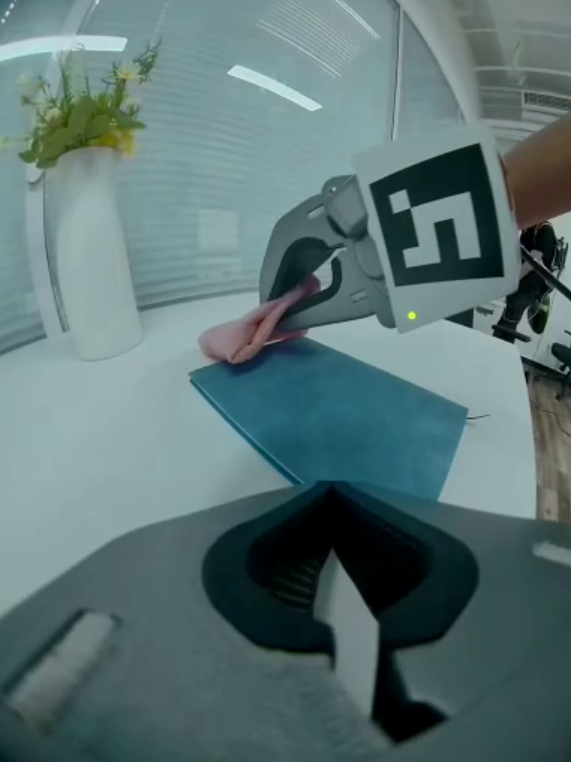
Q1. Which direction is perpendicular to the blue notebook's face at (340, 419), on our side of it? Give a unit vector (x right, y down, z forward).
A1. [-0.01, -0.81, -0.58]

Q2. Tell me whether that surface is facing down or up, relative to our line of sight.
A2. Up

